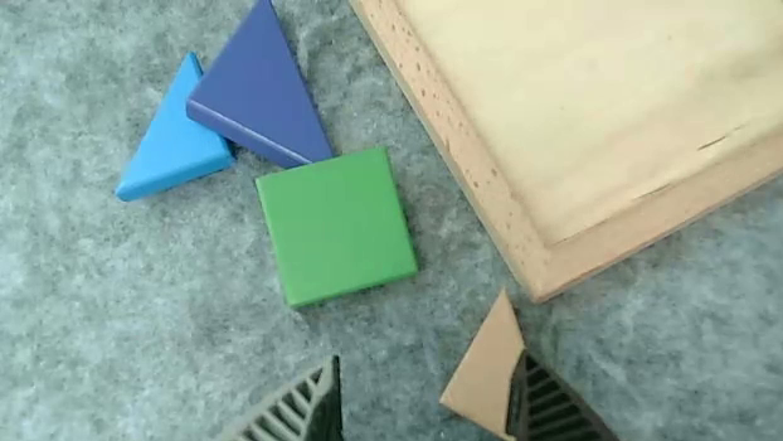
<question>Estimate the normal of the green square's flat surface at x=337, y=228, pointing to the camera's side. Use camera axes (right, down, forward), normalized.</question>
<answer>x=0.02, y=-0.23, z=-0.97</answer>
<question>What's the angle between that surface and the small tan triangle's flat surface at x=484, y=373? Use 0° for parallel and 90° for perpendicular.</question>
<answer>6°</answer>
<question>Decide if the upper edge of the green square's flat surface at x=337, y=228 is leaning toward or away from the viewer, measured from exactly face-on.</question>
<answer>away</answer>
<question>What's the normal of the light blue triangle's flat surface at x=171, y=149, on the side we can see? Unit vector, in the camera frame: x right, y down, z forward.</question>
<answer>x=-0.01, y=-0.37, z=-0.93</answer>
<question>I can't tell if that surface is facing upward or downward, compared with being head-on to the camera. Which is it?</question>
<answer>up</answer>
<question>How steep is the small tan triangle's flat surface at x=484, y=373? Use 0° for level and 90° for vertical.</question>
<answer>2°</answer>
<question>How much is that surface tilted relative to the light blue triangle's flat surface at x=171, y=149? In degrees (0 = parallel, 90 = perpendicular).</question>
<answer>6°</answer>
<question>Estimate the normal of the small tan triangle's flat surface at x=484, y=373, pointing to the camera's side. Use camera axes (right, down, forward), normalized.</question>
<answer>x=-0.07, y=-0.28, z=-0.96</answer>
